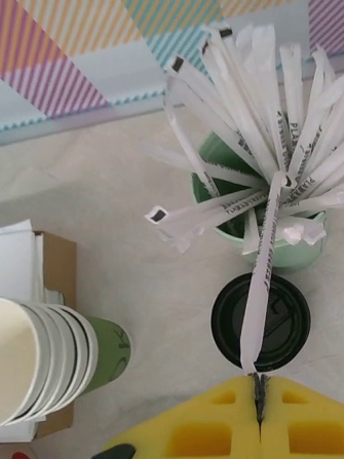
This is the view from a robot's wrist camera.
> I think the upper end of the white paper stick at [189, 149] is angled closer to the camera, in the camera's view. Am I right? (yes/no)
Yes
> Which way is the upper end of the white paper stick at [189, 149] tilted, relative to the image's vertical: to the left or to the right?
Left
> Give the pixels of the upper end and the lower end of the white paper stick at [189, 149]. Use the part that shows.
[160, 97] and [215, 197]
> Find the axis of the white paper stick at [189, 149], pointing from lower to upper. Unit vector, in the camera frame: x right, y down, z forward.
[-0.41, -0.52, -0.75]
